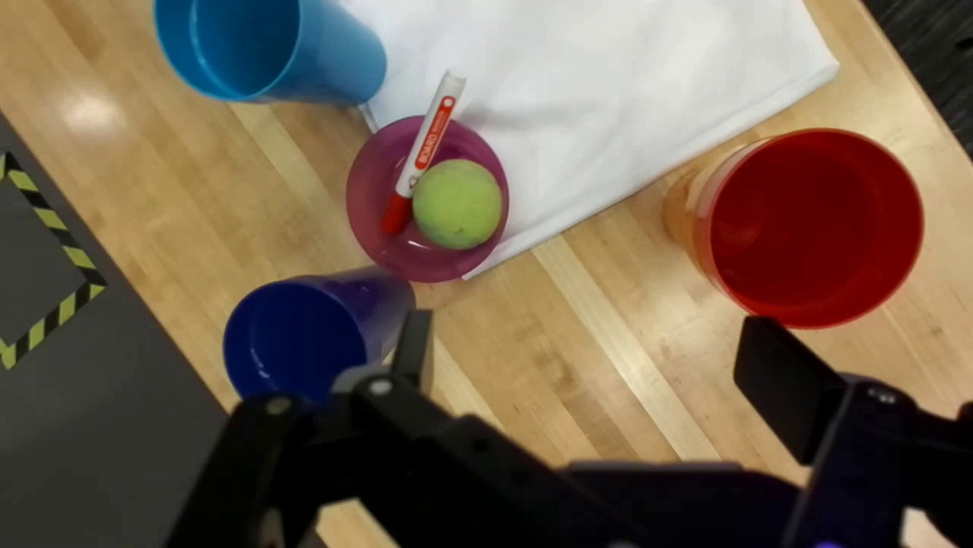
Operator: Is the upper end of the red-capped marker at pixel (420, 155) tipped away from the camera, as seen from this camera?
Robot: No.
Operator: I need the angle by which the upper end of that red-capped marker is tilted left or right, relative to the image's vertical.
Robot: Right by 24°.
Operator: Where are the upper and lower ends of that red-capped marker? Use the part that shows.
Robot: (456, 74) and (386, 233)
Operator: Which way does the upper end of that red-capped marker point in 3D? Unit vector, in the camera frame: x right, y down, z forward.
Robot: (0.42, -0.67, -0.61)
